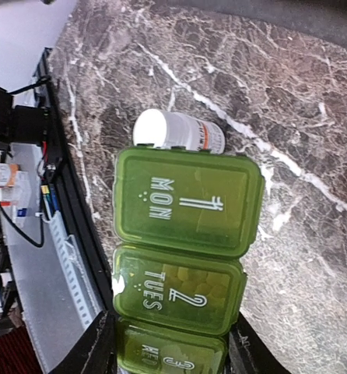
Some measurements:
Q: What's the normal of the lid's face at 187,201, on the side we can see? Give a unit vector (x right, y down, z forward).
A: x=-0.23, y=0.12, z=-0.97
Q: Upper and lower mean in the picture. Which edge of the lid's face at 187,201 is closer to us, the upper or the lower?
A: upper
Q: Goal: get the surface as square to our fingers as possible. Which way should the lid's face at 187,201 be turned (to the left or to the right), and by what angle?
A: turn it right by 15°
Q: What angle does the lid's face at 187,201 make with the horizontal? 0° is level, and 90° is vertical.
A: 30°
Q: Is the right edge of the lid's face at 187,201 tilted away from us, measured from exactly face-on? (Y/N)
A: N
